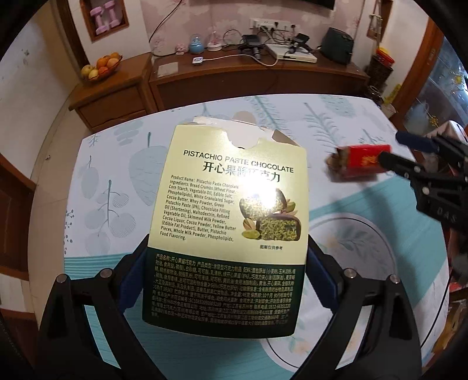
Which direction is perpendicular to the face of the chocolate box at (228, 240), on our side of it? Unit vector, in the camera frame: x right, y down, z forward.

[0.10, -0.28, -0.96]

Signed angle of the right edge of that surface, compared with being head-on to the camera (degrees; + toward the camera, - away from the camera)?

-4

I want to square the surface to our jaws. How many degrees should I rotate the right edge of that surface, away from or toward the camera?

turn it toward the camera by 4°

